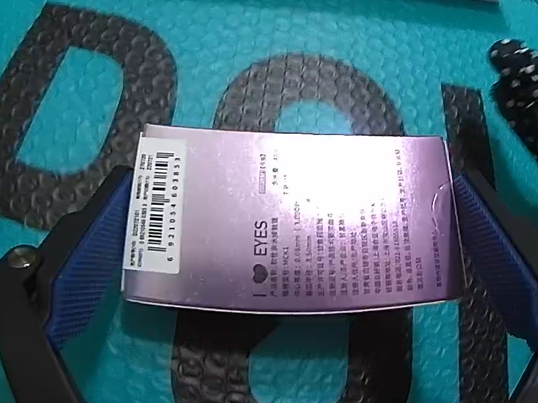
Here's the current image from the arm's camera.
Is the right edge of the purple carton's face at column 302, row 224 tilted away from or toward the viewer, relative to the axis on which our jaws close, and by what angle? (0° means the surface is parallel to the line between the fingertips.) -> away from the viewer by 5°
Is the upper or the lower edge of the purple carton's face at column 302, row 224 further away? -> the upper edge
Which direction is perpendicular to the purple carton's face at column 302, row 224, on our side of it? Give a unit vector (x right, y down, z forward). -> [0.05, -0.23, -0.97]
